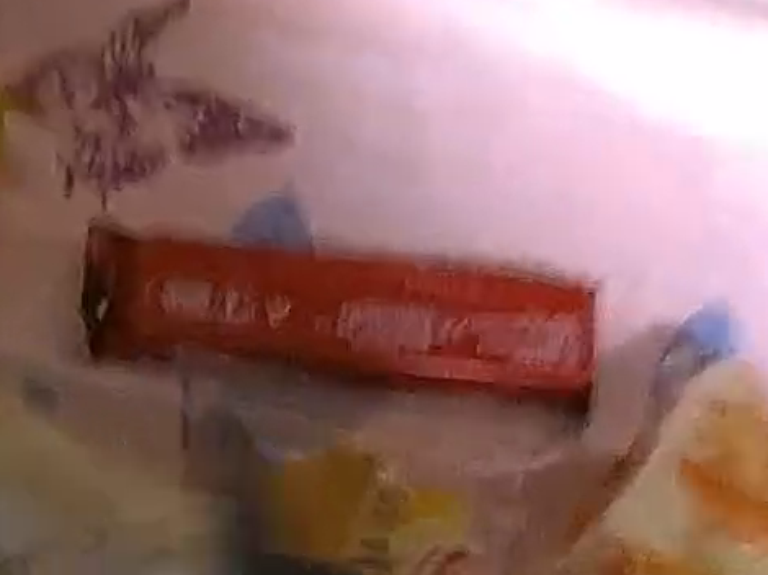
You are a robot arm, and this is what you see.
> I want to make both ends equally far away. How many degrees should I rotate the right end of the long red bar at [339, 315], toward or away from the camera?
turn it 4° toward the camera
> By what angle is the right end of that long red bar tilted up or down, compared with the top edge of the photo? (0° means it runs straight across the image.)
7° down
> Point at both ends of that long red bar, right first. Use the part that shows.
[597, 344] and [80, 285]
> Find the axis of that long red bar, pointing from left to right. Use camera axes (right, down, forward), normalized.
[0.99, 0.11, 0.10]
